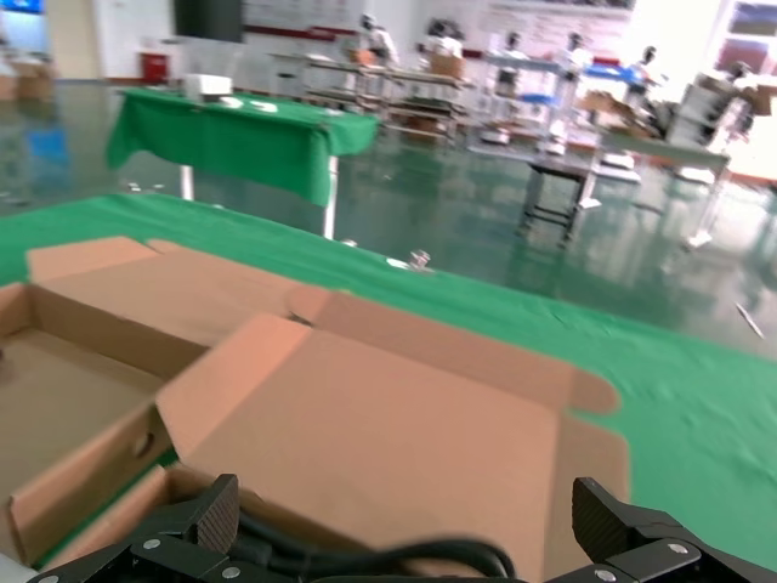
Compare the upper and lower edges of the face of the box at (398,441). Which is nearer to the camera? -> the lower edge
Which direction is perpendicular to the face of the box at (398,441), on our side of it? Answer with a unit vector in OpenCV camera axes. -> (0.09, -0.85, -0.52)
